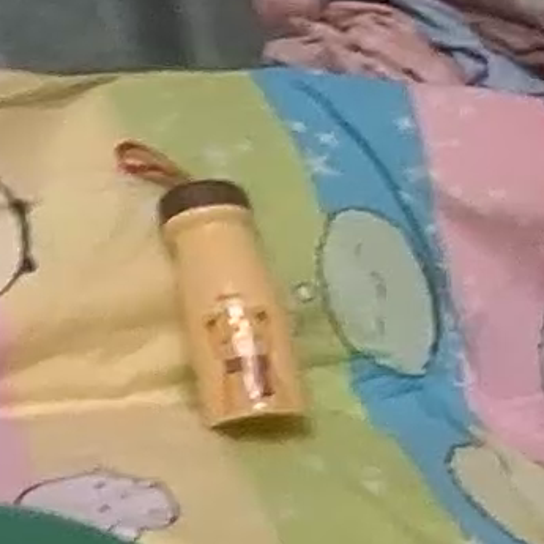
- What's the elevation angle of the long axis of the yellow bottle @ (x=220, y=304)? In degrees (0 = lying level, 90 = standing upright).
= 53 degrees.
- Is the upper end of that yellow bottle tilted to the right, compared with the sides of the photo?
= No.
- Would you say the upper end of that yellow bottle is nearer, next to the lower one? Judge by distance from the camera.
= No.
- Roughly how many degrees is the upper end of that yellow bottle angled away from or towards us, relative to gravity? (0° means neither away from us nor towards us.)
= Away by 36 degrees.
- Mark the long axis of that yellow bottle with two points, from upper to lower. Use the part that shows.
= (x=185, y=178) and (x=245, y=432)
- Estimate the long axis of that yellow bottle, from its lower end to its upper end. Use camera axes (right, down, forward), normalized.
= x=-0.19, y=-0.91, z=0.37
